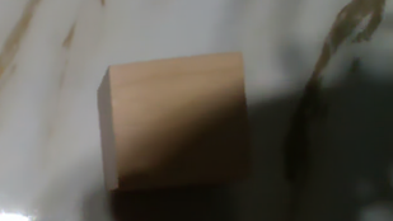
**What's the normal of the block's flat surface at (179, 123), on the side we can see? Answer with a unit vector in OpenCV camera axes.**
(0.24, -0.17, -0.96)

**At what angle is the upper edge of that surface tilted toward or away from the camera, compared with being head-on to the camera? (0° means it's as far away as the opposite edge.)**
Away by 9°

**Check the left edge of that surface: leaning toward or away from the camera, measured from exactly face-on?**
Toward

